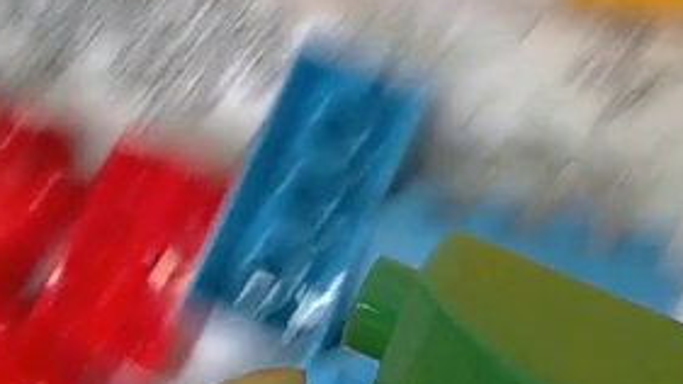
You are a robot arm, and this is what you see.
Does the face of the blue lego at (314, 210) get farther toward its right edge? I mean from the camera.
no

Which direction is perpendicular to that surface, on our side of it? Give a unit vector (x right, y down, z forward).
[-0.31, -0.11, -0.94]

